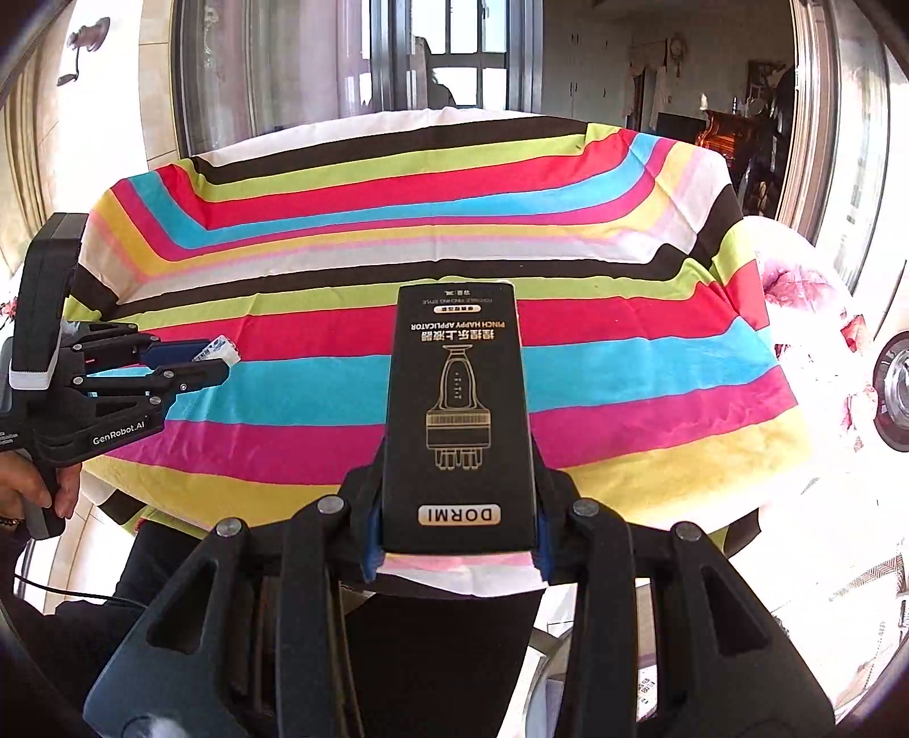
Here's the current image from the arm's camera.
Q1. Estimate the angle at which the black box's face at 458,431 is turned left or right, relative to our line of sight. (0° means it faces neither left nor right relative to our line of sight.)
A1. left by 2°

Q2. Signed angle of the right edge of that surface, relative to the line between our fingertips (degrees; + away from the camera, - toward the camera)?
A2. -2

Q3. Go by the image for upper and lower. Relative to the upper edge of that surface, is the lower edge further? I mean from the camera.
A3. nope

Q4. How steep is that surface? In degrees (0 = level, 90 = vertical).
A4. 22°

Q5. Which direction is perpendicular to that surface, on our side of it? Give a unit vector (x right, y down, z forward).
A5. [-0.05, -0.44, -0.90]

